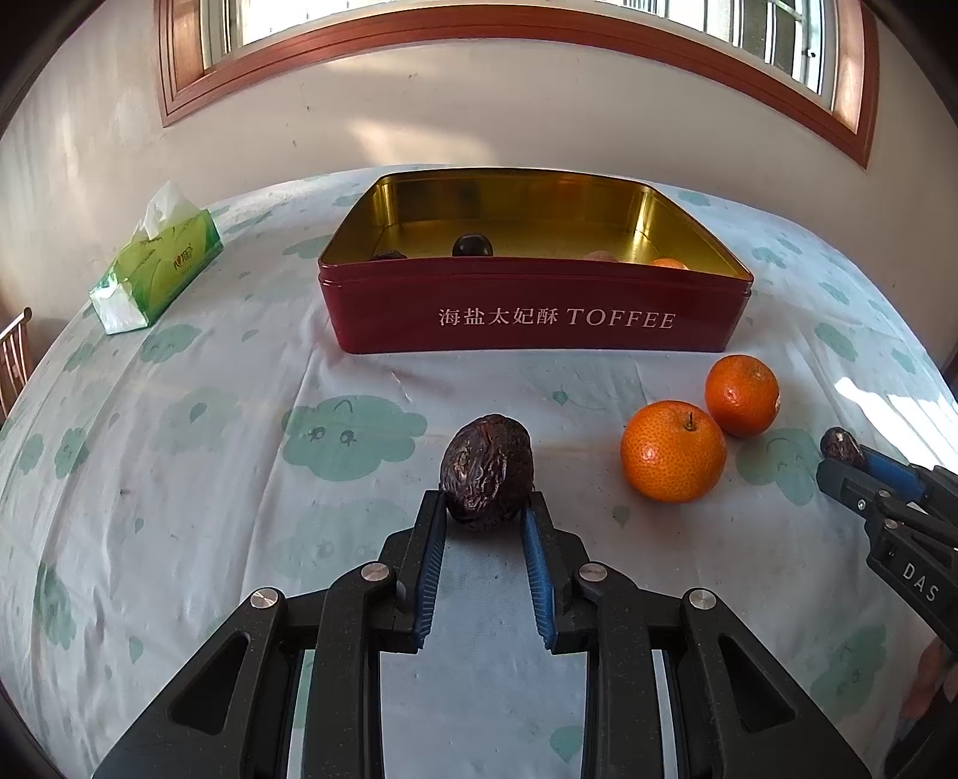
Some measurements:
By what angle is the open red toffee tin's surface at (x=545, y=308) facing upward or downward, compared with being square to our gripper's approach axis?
downward by 33°

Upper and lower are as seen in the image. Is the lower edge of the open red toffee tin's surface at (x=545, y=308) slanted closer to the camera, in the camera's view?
no

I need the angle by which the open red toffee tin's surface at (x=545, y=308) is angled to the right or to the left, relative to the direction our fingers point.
to the right by 2°

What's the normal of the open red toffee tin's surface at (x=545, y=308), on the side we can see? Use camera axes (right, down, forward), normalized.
x=0.03, y=0.71, z=-0.70

